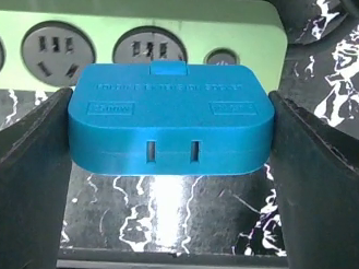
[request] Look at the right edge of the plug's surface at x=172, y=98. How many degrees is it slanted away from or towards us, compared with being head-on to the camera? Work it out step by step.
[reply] Normal (right, down, forward): x=0.06, y=-0.79, z=-0.61
Result: 5 degrees away
